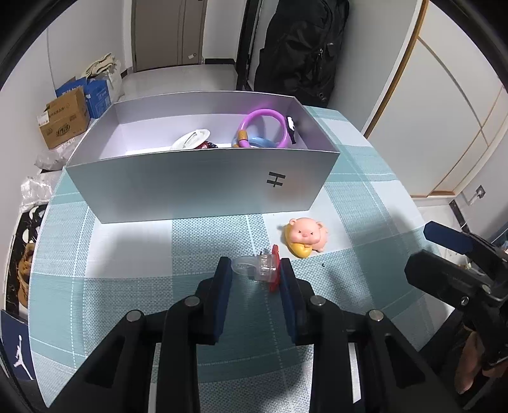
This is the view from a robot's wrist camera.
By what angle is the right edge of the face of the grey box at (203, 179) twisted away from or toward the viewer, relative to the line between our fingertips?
Away from the viewer by 10°
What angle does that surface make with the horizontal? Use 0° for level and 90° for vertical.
89°
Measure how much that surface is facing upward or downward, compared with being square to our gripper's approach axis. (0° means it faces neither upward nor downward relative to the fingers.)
Downward by 41°
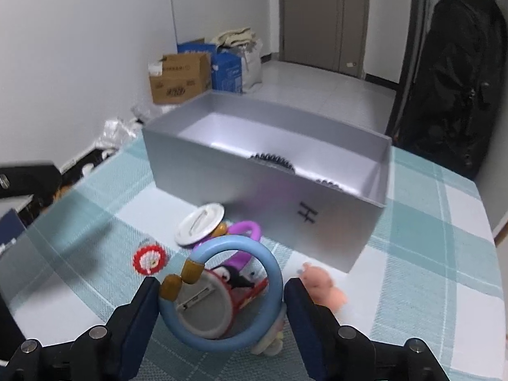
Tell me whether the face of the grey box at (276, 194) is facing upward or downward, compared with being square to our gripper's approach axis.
Downward
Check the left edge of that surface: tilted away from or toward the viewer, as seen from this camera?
Away from the viewer
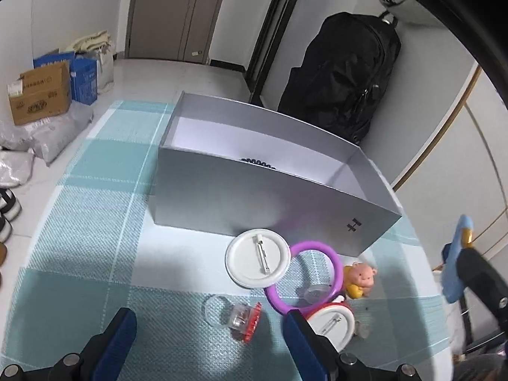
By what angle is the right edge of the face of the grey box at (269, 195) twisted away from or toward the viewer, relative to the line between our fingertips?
Toward the viewer by 2°
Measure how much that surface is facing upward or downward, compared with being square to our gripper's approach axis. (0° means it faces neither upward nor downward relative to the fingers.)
Downward by 42°
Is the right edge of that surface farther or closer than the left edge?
Farther
